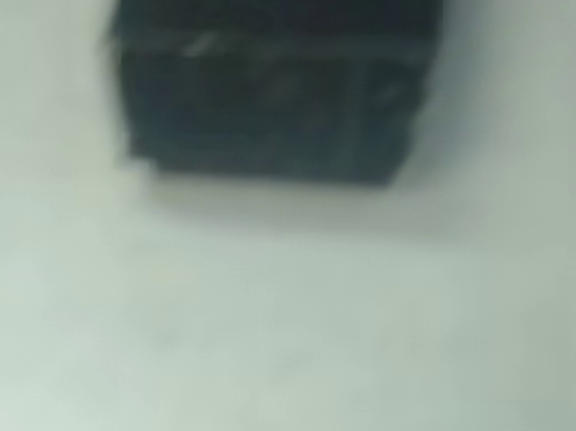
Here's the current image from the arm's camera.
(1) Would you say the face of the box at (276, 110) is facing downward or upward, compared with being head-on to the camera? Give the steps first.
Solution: Normal (right, down, forward): x=-0.16, y=0.60, z=-0.79
Result: down
